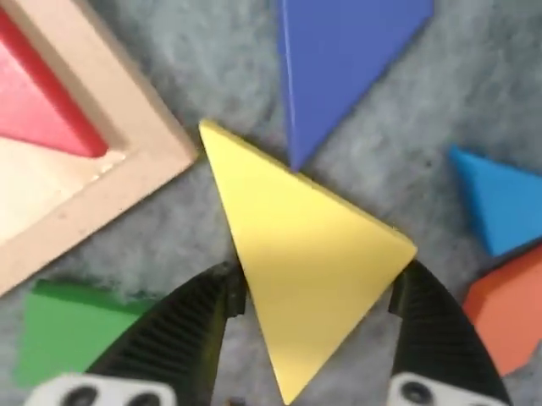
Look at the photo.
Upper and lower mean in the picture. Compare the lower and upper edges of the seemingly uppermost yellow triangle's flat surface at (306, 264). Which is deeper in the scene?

the lower edge

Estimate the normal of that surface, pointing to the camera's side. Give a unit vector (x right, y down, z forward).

(-0.02, 0.36, -0.93)

